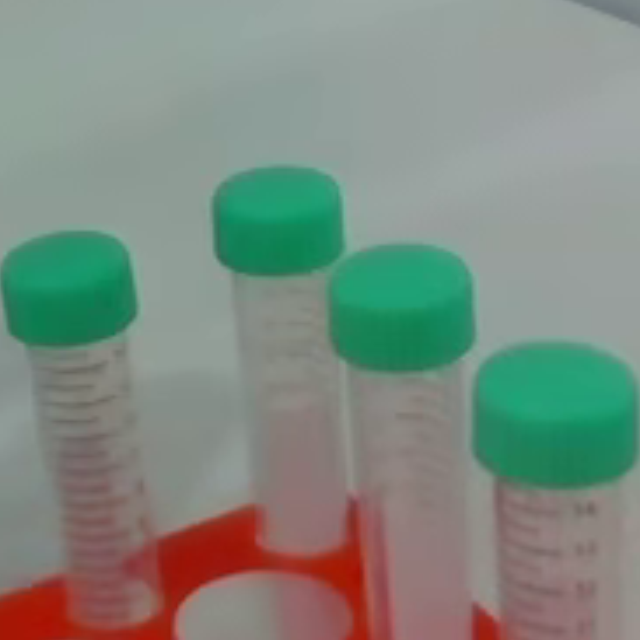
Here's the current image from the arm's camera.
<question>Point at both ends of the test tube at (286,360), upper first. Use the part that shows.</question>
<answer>(269,168) and (303,555)</answer>
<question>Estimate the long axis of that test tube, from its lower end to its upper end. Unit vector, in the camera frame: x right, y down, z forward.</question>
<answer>[-0.06, -0.82, -0.57]</answer>
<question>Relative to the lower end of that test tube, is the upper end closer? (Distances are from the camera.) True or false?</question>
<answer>true</answer>
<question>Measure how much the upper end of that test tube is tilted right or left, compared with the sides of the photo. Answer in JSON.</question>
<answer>{"direction": "left", "degrees": 5}</answer>
